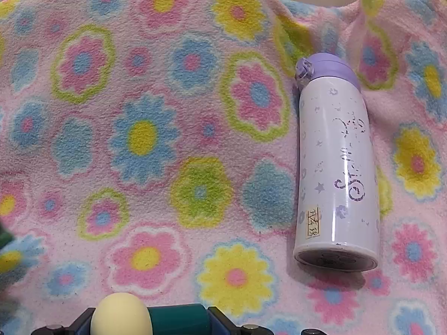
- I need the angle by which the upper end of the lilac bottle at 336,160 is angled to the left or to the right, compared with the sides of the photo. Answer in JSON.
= {"direction": "left", "degrees": 3}
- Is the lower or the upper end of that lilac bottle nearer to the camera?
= lower
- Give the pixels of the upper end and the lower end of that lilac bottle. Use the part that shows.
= 321,52 and 332,269
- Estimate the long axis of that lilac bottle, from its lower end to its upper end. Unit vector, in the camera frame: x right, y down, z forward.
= (0.16, -0.86, 0.49)
